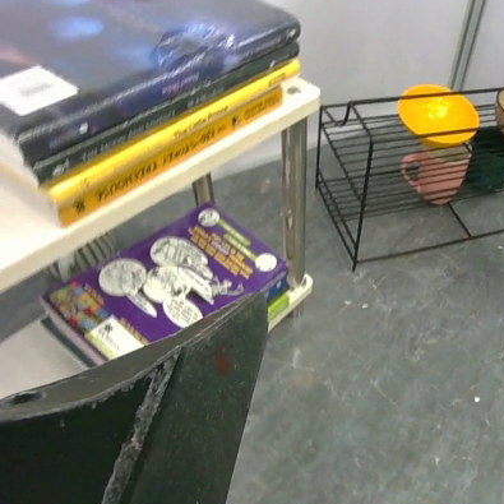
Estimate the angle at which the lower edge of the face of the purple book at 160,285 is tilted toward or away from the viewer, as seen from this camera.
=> Toward the viewer by 35°.
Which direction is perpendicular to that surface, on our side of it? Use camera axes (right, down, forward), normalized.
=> x=0.00, y=-0.61, z=-0.79
